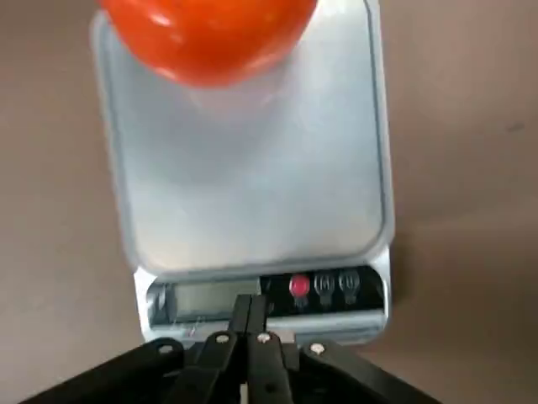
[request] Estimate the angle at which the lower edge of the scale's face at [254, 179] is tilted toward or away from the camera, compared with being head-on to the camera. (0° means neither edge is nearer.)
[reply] 1° away
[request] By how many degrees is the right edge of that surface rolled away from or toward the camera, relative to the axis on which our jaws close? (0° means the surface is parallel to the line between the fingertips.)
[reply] 1° away
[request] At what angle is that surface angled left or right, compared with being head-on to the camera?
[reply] 3° left
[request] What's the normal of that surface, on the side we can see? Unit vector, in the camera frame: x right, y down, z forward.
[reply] x=-0.01, y=0.09, z=-1.00
